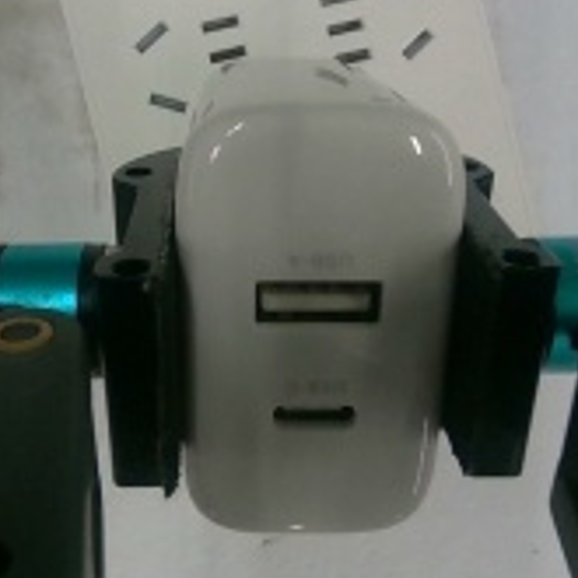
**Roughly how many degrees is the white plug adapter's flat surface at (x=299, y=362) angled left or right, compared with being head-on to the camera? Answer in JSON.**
{"direction": "right", "degrees": 3}

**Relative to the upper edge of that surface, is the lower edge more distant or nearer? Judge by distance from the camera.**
More distant

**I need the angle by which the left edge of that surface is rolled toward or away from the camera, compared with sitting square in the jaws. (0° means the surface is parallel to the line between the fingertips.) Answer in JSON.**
{"direction": "away", "degrees": 2}

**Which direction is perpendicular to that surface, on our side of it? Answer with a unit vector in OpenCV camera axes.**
(0.04, 0.33, -0.94)

